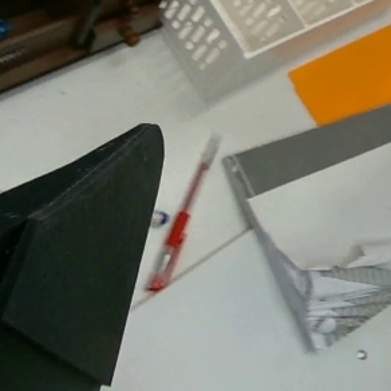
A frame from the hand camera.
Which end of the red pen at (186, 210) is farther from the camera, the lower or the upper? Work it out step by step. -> Ends: upper (215, 134); lower (154, 292)
Axis, lower to upper (right, down, forward): (0.31, -0.84, 0.44)
Result: The upper end.
